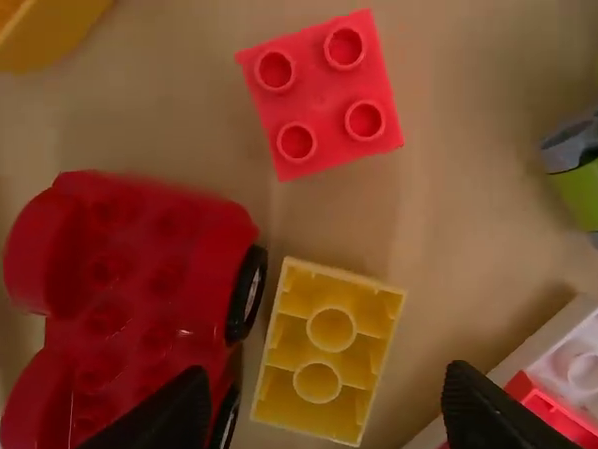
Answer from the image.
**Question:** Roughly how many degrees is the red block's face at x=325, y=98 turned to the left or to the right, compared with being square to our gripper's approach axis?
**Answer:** To the left by 3°.

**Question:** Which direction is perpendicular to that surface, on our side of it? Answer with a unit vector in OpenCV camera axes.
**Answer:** x=-0.12, y=0.18, z=-0.98

